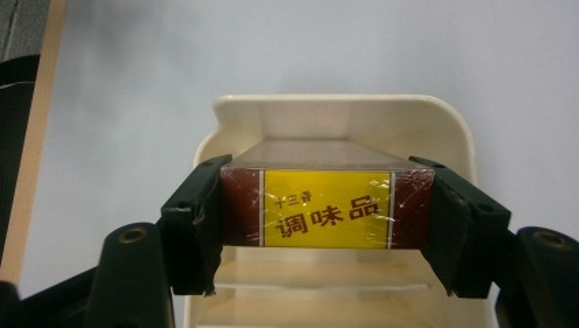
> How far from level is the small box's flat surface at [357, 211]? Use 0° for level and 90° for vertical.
22 degrees.
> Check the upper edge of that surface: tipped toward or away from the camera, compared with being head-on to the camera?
Toward the camera.
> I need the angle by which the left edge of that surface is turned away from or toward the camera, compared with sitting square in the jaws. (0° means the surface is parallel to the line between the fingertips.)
2 degrees toward the camera.
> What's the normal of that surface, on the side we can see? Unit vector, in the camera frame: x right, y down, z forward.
[0.04, 0.22, -0.97]
